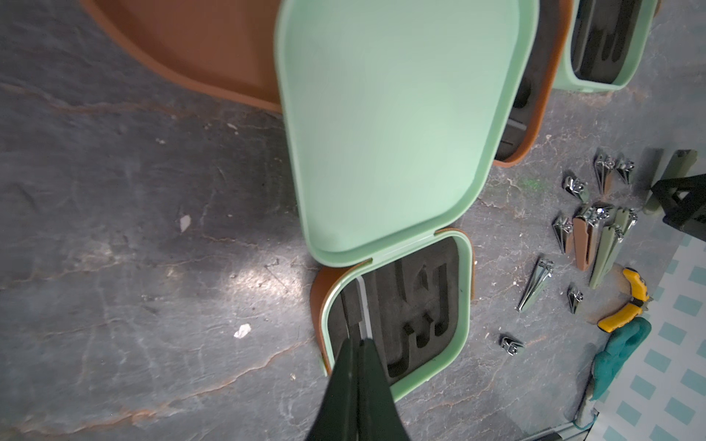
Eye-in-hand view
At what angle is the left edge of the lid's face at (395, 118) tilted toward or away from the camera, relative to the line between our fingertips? 26° toward
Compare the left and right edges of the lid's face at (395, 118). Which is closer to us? Left
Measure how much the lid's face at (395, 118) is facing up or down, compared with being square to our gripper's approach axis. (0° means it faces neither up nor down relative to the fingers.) 12° down
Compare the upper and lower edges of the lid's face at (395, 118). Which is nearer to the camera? Upper
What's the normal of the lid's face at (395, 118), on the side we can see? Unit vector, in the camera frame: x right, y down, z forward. [0.43, 0.57, -0.70]
